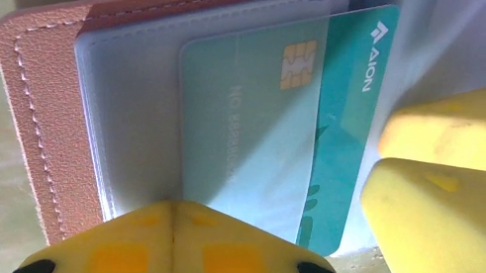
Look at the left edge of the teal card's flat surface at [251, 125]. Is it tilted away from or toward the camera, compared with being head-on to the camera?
toward
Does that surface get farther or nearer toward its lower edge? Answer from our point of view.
farther
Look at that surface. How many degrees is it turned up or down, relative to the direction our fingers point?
3° up
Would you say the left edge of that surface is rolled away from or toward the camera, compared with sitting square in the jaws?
toward
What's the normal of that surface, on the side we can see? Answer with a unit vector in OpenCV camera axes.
x=0.47, y=0.53, z=-0.70
